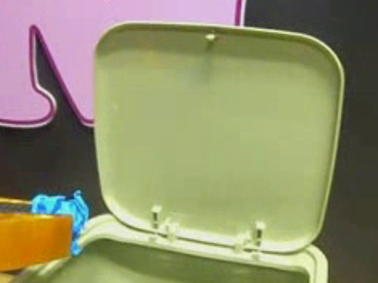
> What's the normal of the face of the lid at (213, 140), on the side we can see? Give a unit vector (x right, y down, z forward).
(-0.32, 0.35, -0.88)
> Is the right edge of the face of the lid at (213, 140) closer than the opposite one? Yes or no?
yes
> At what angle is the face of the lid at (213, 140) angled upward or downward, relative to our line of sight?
downward by 21°
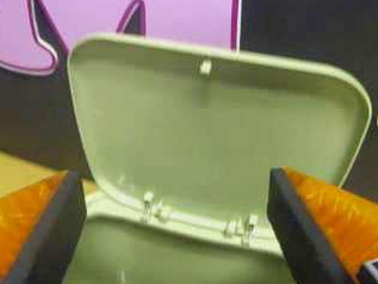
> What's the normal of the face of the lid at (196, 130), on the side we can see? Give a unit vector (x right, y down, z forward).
(-0.34, 0.68, -0.65)
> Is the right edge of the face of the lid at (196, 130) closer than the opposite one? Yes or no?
yes
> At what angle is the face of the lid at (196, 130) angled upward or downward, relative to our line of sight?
downward by 44°
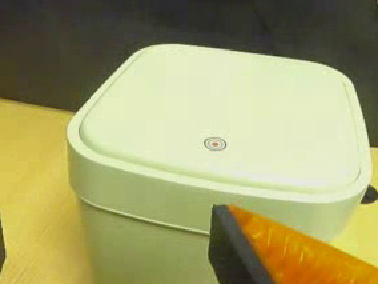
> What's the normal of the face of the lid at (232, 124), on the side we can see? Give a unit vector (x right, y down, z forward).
(0.08, -0.78, -0.62)
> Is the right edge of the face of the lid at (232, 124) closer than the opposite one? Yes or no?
no
